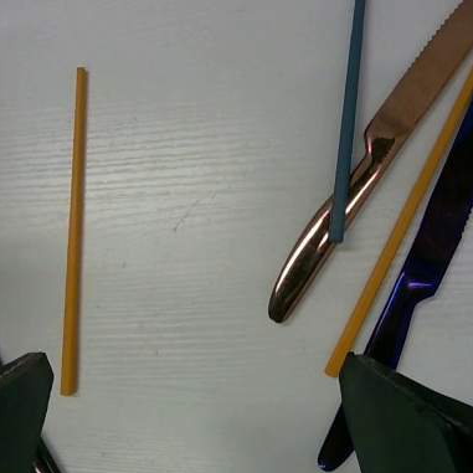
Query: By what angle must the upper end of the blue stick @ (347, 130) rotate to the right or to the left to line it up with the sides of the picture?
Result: turn it left by 6°
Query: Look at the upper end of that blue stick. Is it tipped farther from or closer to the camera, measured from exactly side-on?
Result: farther
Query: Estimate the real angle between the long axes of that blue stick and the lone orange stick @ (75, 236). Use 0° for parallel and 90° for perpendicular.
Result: 6°
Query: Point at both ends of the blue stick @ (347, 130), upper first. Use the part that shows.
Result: (360, 0) and (334, 244)
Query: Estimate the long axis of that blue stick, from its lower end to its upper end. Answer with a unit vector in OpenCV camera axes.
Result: [0.11, -0.98, 0.17]
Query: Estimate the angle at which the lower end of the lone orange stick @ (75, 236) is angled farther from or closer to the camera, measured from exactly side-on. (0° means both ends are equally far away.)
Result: closer by 6°
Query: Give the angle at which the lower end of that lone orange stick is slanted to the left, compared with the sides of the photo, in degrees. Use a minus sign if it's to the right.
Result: 2
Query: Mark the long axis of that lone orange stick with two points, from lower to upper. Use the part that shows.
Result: (69, 395) and (82, 67)
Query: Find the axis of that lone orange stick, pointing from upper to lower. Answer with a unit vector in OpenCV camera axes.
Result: [-0.04, 0.99, -0.10]
